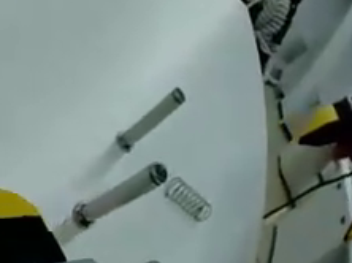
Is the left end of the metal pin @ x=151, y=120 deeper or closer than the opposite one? Deeper
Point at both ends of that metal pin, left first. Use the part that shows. x=118, y=146 and x=182, y=92
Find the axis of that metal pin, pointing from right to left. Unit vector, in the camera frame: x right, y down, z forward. (-0.74, 0.51, 0.44)
